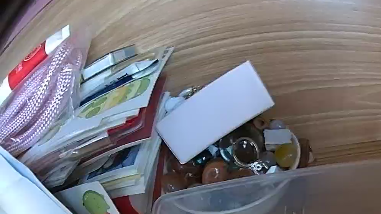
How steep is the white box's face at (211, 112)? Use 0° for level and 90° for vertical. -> 75 degrees
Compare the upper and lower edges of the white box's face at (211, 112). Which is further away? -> lower
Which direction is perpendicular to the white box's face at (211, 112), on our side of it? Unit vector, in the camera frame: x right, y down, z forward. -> x=-0.17, y=0.18, z=-0.97
